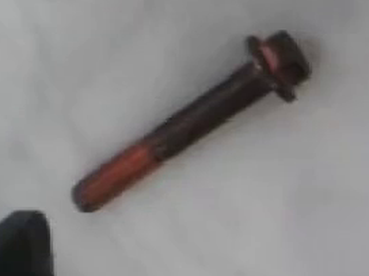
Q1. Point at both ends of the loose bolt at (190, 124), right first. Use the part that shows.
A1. (300, 47) and (74, 204)

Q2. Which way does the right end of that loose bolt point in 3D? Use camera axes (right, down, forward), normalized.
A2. x=0.79, y=-0.54, z=-0.30

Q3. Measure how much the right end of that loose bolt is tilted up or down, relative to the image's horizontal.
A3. 35 degrees up

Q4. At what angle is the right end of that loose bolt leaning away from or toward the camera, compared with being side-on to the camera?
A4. 17 degrees toward

